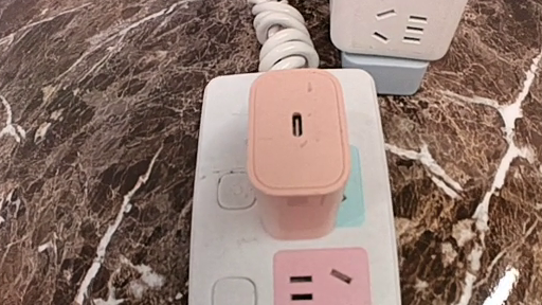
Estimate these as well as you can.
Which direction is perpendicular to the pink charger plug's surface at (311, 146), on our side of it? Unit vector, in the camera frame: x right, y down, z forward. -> (-0.11, -0.48, -0.87)
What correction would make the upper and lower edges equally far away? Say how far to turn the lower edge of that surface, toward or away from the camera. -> Turn it away from the camera by 30 deg
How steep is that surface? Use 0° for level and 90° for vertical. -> 0 deg
